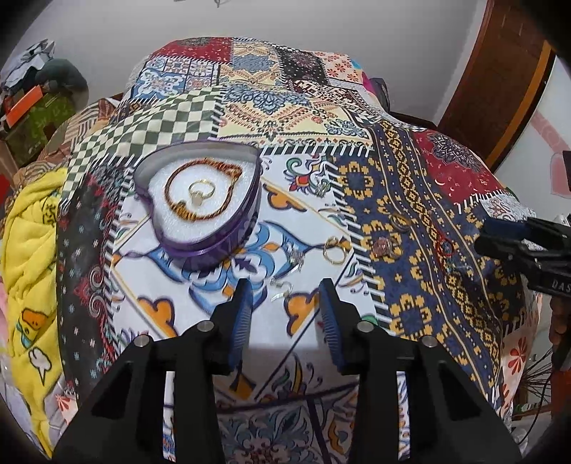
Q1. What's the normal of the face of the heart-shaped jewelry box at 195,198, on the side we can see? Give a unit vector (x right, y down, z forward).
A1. [0.13, -0.55, -0.82]

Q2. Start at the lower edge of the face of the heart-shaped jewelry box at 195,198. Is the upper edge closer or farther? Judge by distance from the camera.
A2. Farther

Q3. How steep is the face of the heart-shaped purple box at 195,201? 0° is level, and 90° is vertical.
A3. 1 deg

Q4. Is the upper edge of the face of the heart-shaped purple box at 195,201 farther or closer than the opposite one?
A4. Farther

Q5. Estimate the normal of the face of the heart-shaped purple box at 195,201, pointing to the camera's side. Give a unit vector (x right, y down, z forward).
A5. [0.13, -0.55, -0.82]

